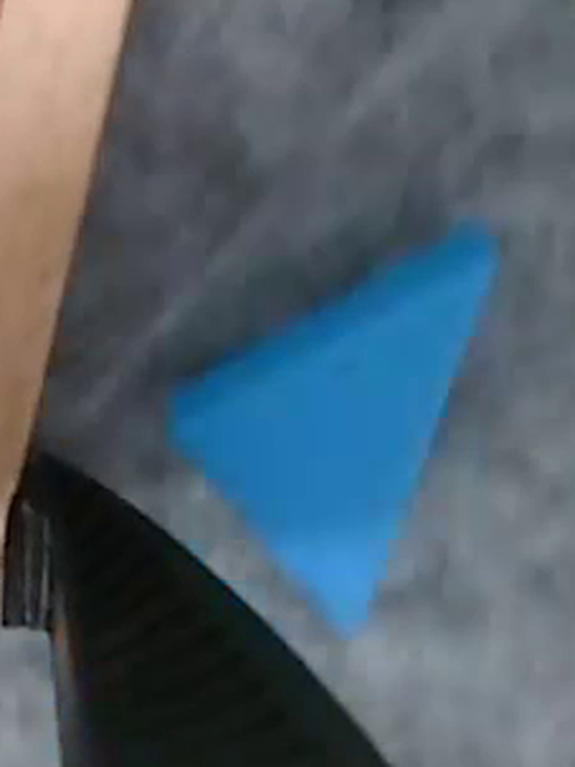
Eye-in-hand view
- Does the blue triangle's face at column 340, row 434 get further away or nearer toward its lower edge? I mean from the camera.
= Further away
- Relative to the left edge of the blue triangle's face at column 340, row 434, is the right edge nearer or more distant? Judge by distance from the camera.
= More distant
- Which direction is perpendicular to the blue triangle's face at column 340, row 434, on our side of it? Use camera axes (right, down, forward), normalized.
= x=0.15, y=0.57, z=-0.81
